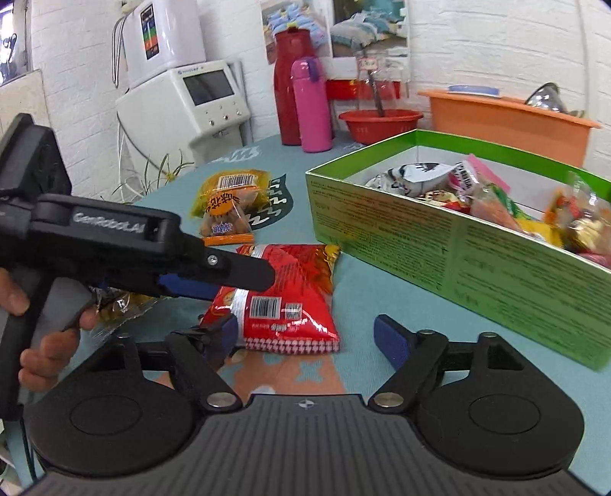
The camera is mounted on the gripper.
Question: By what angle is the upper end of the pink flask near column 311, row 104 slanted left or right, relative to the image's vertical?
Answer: left by 8°

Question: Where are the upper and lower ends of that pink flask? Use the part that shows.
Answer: column 305, row 57 and column 318, row 152

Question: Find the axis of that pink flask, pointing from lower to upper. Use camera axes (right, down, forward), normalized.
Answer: [-0.14, -0.81, -0.57]

